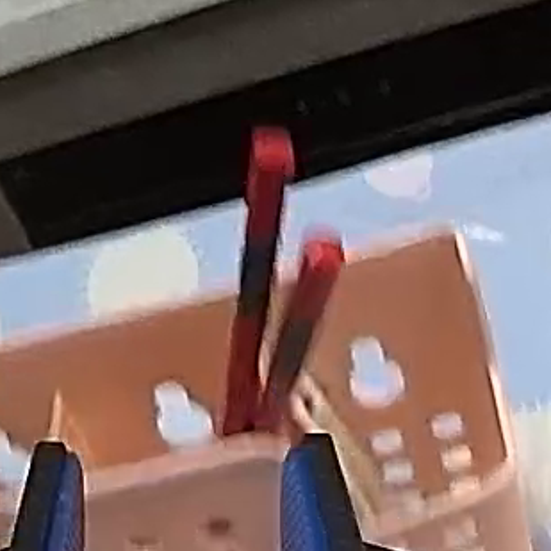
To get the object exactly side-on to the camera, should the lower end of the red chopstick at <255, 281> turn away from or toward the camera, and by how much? turn it 40 deg toward the camera
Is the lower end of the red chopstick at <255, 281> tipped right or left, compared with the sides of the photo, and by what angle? 8 deg left
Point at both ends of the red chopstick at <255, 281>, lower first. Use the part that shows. <234, 435> and <275, 127>
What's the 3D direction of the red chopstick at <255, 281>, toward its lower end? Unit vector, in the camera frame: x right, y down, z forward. (-0.11, 0.77, 0.63)
